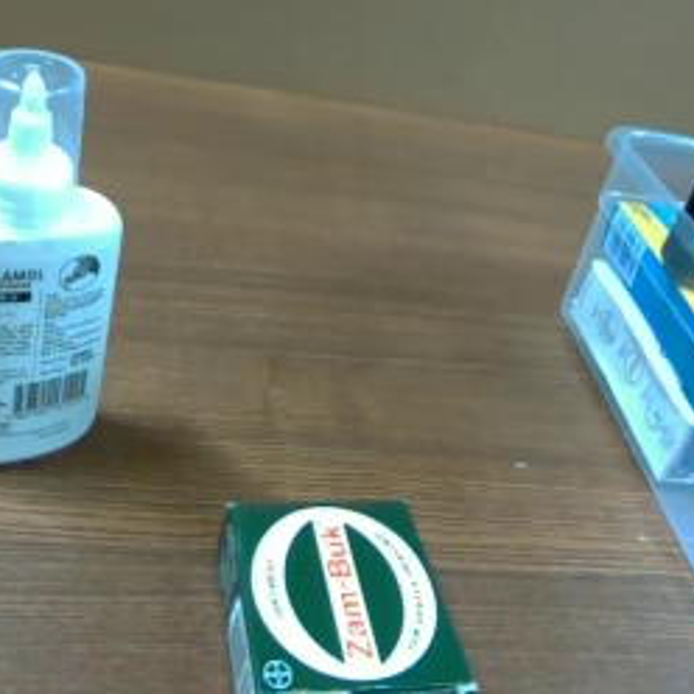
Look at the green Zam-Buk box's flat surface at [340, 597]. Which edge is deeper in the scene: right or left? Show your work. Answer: Normal (right, down, forward): [0.25, -0.74, -0.63]
Result: right
